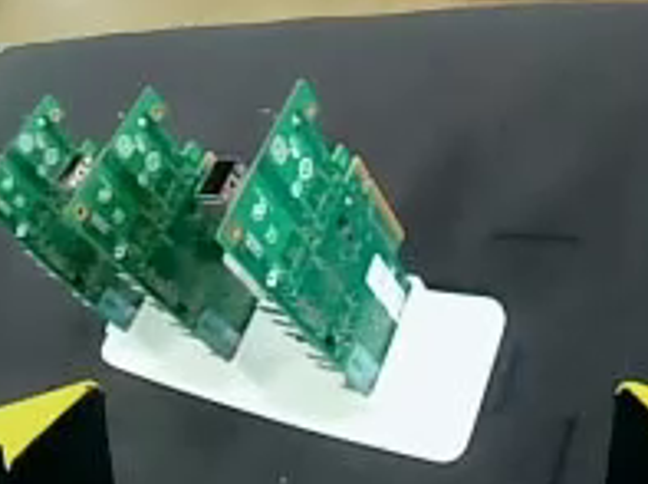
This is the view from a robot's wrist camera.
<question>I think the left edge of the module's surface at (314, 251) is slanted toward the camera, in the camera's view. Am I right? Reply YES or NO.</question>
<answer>YES</answer>
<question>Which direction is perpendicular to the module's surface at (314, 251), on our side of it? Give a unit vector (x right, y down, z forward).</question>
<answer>(0.82, 0.15, -0.55)</answer>
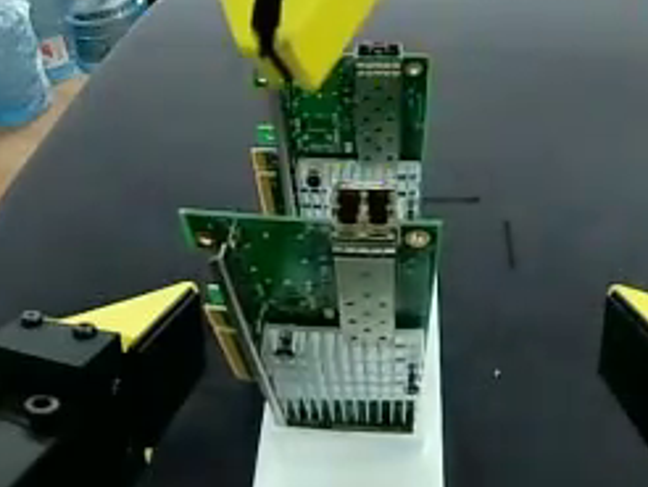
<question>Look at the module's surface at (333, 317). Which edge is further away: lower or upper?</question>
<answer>lower</answer>
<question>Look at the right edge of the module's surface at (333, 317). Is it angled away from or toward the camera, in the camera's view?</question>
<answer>toward</answer>
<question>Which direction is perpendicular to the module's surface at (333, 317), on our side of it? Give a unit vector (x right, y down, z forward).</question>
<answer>(-0.12, 0.75, -0.65)</answer>
